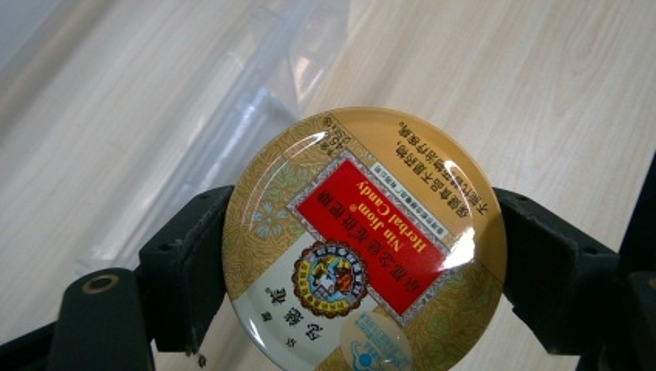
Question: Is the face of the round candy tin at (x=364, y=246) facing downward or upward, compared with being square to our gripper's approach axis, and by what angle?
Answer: Upward by 22°.

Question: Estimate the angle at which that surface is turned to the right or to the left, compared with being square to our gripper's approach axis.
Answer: 0°.

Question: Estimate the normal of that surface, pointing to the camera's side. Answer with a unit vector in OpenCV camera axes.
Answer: [0.00, -0.08, -1.00]

